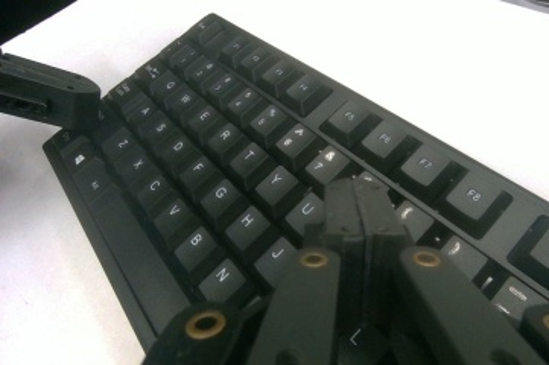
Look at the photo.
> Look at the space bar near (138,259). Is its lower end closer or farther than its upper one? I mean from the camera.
Closer.
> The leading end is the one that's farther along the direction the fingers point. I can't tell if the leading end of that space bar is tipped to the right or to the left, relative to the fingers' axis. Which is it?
To the left.
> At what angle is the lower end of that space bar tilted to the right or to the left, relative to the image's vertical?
30 degrees to the right.
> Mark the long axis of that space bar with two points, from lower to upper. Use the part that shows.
(175,323) and (101,194)
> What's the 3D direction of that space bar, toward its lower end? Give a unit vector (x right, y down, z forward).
[0.59, 0.56, -0.58]
